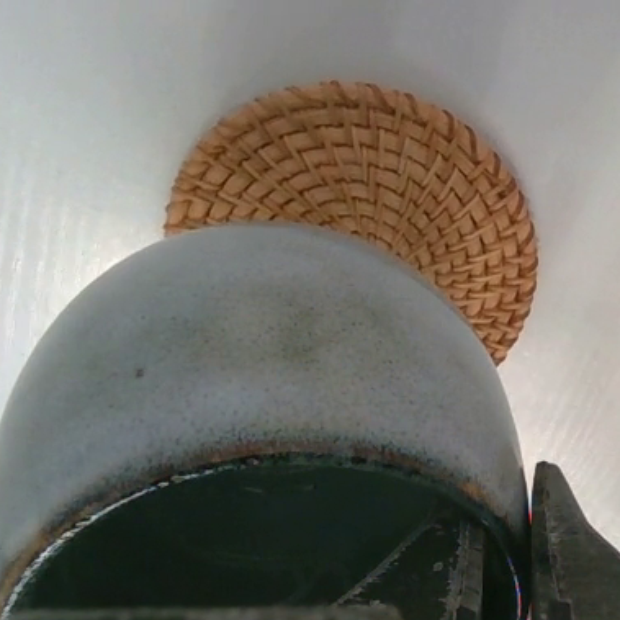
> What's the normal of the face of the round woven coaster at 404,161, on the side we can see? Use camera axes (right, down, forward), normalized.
x=-0.15, y=0.43, z=-0.89
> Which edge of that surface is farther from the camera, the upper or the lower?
lower
